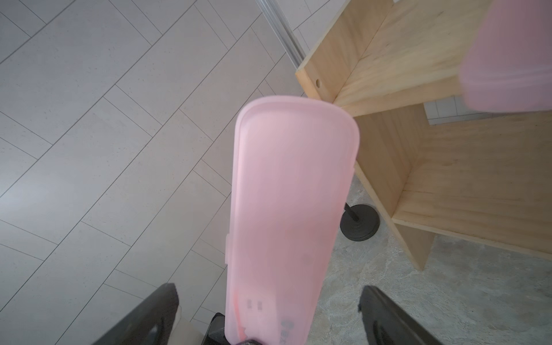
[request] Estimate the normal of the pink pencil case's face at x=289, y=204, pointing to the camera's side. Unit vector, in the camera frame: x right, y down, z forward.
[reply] [-0.12, 0.31, -0.94]
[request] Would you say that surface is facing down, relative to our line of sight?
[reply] yes
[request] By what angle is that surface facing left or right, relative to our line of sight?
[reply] left by 4 degrees
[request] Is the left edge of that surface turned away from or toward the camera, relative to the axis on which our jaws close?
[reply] away from the camera
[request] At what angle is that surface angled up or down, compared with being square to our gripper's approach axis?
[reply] up by 5 degrees
